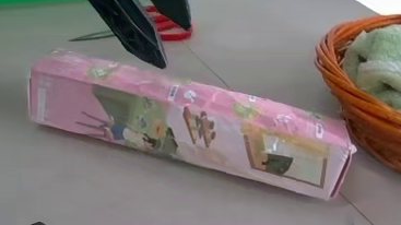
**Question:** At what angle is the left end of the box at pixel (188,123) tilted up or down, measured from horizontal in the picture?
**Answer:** Up by 14°.

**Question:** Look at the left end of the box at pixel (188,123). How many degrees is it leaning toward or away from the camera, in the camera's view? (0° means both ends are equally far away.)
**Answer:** Away by 7°.

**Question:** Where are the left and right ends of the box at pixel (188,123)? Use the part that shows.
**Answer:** (29,83) and (350,165)

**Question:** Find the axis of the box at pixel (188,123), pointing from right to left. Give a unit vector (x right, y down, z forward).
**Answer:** [-0.96, -0.25, 0.08]

